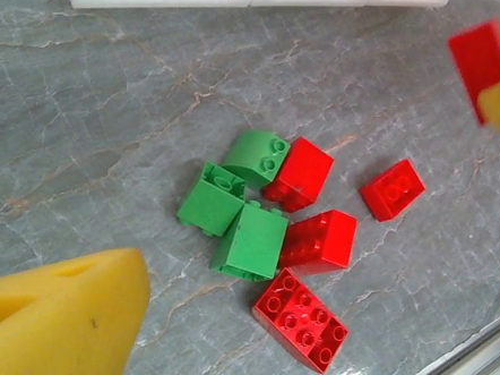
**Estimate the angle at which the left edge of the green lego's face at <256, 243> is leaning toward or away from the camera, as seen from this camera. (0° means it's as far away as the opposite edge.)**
21 degrees toward.

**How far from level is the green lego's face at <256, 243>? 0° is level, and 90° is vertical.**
1 degree.

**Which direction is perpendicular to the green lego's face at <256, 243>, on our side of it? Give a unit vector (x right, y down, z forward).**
[0.34, -0.22, -0.91]

